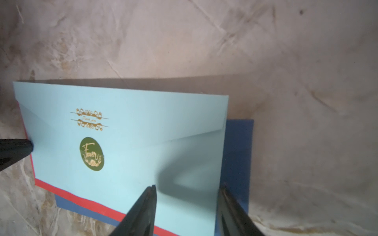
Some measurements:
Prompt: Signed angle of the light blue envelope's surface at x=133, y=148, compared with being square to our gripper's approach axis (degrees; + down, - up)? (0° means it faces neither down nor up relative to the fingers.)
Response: -14

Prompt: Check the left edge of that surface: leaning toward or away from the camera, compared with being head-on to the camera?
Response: away

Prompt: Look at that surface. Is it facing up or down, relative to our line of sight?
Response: down

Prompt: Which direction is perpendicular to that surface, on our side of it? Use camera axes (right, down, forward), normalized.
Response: [-0.28, 0.21, -0.94]

